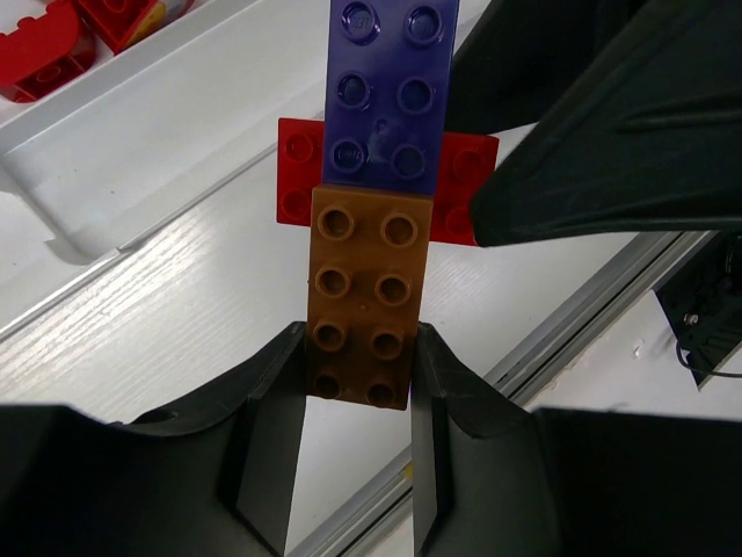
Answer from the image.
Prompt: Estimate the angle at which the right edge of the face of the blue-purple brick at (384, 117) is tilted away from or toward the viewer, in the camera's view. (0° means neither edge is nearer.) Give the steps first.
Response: Normal (right, down, forward): (-0.08, 0.28, -0.96)
Result: 3° toward

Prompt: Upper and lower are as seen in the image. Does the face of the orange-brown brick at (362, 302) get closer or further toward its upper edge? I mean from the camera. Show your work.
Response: Normal (right, down, forward): (-0.07, 0.30, -0.95)
Result: Closer

